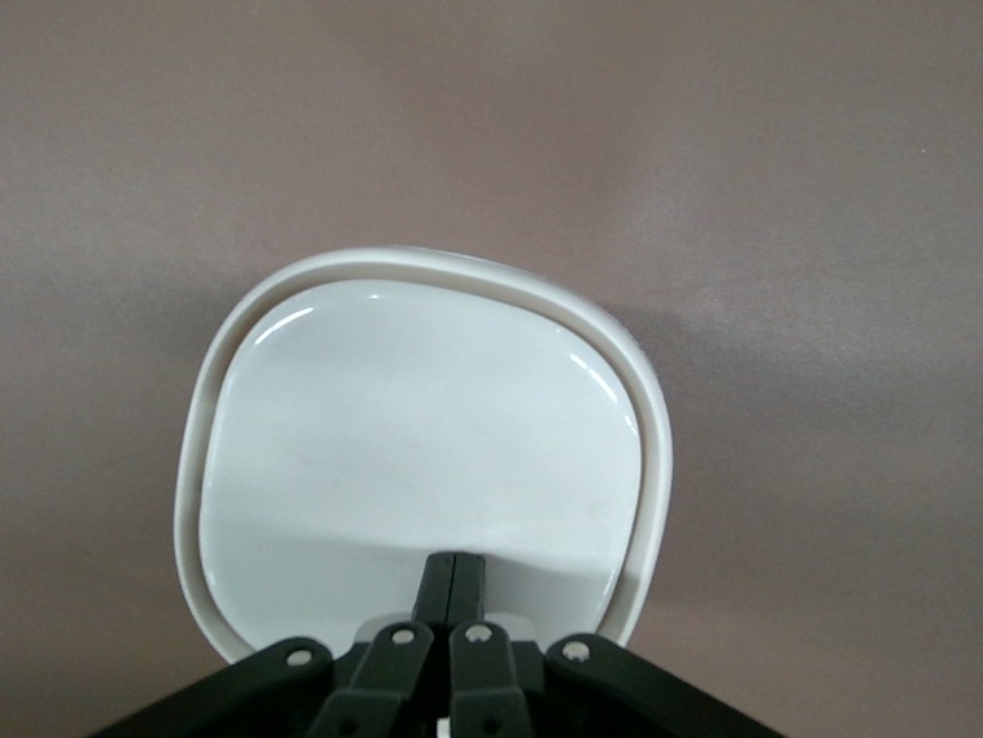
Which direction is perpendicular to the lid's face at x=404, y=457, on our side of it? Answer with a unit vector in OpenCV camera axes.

x=-0.08, y=0.18, z=-0.98

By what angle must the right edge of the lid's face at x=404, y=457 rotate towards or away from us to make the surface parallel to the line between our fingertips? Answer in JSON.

{"turn": "away", "degrees": 3}

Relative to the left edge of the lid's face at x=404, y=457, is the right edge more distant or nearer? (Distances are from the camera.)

nearer

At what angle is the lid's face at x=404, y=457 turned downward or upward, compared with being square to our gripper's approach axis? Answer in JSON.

{"direction": "down", "degrees": 3}

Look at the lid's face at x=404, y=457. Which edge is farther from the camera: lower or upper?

lower

